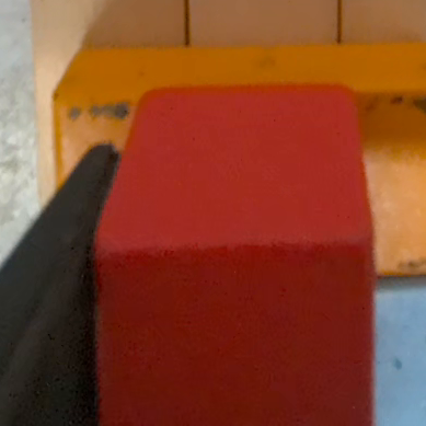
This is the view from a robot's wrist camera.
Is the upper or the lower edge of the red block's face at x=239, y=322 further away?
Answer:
lower
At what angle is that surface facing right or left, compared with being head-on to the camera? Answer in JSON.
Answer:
{"direction": "none", "degrees": 0}
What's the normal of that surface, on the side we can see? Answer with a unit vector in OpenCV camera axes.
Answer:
(-0.03, 0.51, -0.86)
